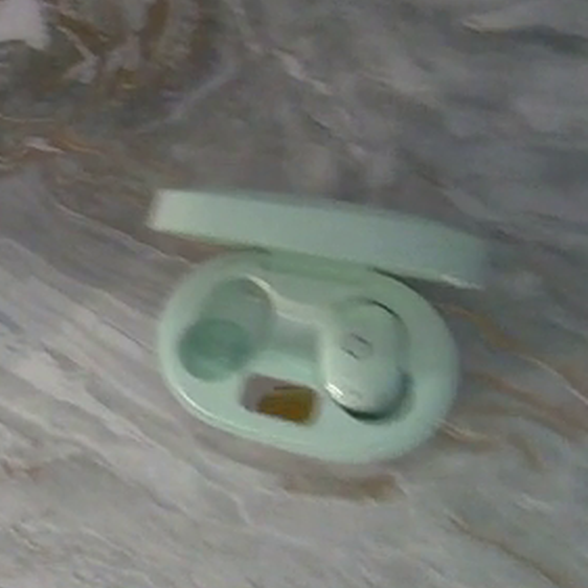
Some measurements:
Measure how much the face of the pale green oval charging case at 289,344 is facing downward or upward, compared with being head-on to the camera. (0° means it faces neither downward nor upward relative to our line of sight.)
Up by 2 degrees.
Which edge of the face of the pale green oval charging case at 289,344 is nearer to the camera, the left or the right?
Right.
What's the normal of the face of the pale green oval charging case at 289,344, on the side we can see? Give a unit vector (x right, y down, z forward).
x=-0.17, y=-0.09, z=-0.98
